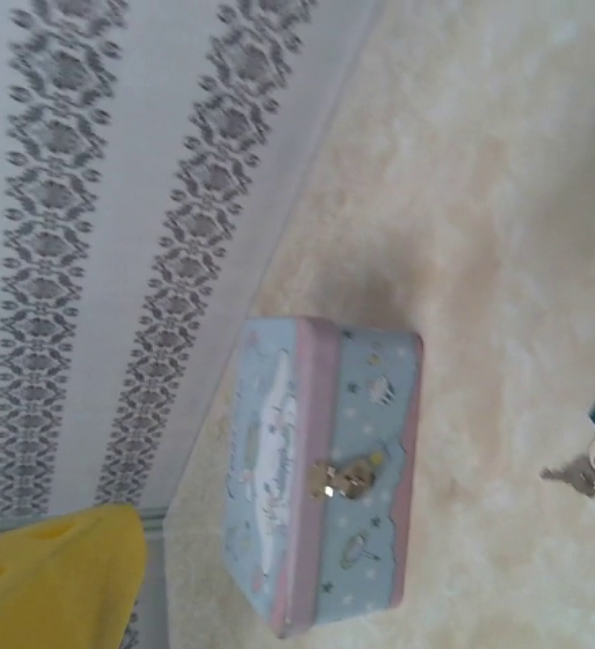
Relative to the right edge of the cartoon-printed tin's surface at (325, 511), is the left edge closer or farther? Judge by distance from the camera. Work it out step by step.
Normal (right, down, forward): (0.39, 0.01, -0.92)
Result: closer
